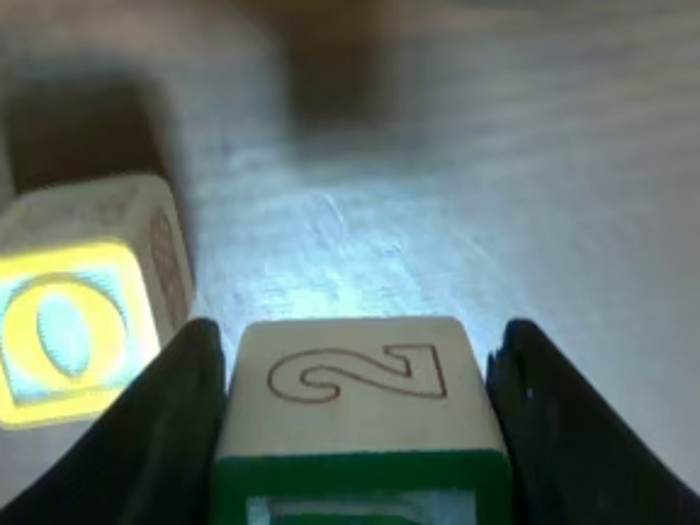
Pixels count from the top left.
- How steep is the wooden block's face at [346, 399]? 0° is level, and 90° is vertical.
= 85°.
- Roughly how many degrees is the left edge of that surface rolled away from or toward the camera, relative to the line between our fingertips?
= 3° away from the camera.
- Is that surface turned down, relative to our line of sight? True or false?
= False.
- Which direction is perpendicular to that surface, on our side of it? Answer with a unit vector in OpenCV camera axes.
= (-0.04, -0.93, -0.36)
